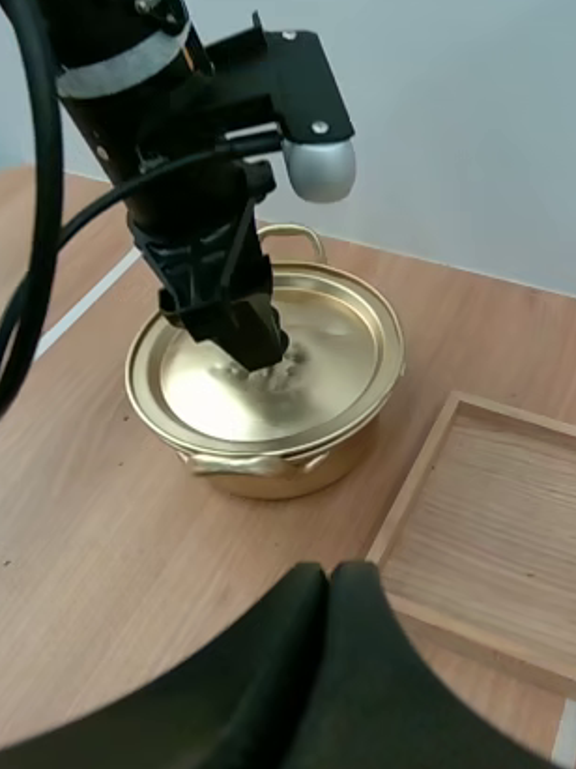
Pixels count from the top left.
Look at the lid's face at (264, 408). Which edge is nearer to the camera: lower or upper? lower
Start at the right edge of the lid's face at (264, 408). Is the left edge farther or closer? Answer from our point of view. farther
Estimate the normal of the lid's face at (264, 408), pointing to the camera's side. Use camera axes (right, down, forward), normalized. x=-0.15, y=-0.70, z=-0.70
